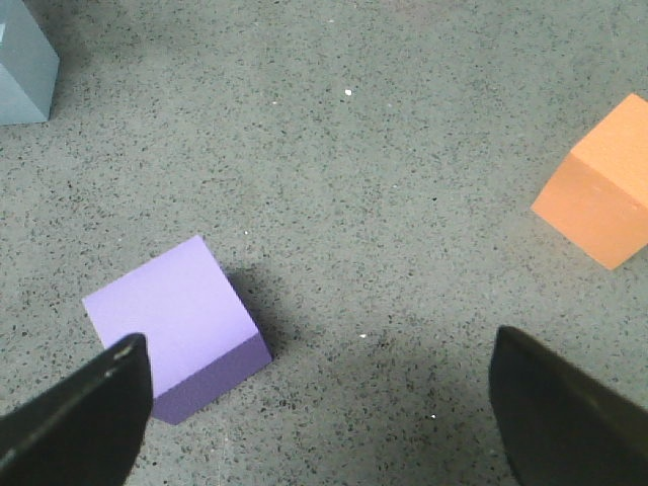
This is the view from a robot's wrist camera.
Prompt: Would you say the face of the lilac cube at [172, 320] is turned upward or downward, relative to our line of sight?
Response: up

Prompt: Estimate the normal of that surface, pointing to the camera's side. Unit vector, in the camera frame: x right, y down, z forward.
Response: x=0.00, y=-0.41, z=-0.91

